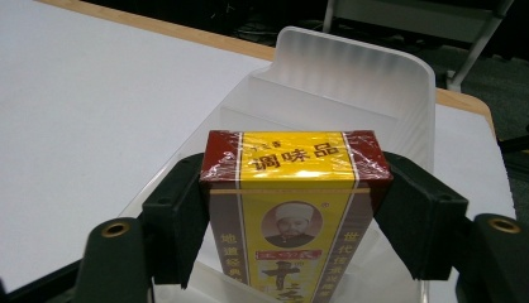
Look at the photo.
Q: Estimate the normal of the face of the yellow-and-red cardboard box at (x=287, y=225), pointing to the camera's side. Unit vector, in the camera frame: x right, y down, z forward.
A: x=0.01, y=0.66, z=-0.75
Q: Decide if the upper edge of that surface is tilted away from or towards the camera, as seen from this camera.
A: Towards.
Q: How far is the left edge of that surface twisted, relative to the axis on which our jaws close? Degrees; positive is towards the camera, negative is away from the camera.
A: 1
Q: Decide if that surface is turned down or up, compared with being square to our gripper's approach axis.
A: Down.
